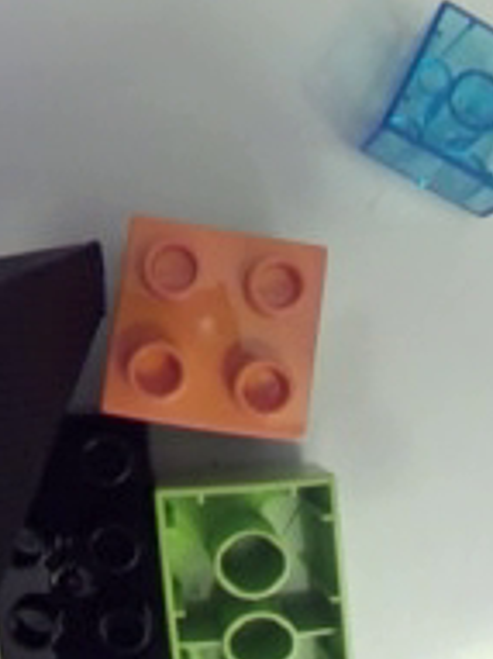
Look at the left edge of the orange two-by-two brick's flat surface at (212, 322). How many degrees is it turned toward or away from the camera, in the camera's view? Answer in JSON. {"direction": "none", "degrees": 0}
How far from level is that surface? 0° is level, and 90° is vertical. 4 degrees.
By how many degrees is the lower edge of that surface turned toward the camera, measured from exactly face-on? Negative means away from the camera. 4
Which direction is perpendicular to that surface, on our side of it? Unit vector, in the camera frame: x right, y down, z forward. x=0.05, y=-0.06, z=-1.00
